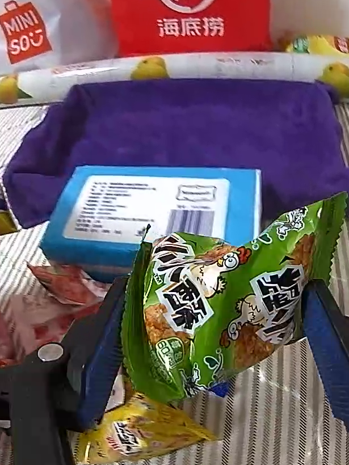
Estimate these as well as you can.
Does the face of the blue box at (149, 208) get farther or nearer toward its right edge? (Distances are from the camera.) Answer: nearer
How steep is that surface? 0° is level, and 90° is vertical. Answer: 2°
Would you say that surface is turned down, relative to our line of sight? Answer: no
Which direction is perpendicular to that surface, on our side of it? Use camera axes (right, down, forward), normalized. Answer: x=-0.14, y=-0.61, z=-0.78
